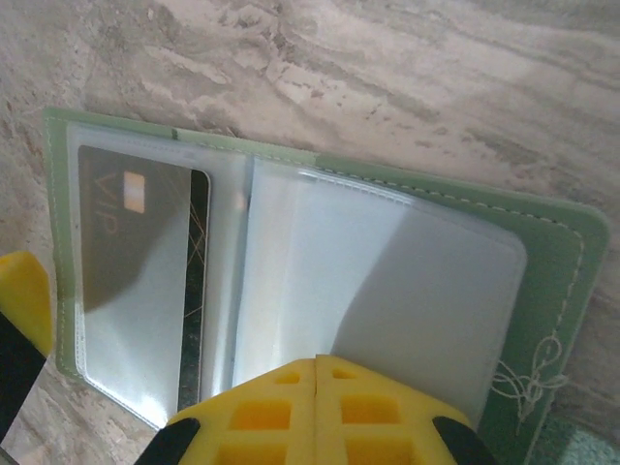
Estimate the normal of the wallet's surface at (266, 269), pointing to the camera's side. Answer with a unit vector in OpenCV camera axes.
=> x=-0.48, y=0.16, z=-0.86
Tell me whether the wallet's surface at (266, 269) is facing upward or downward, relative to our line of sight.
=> Down
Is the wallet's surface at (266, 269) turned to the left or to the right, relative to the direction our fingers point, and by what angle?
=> Left by 29°
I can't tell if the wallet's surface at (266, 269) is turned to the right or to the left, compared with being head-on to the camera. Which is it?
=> Left
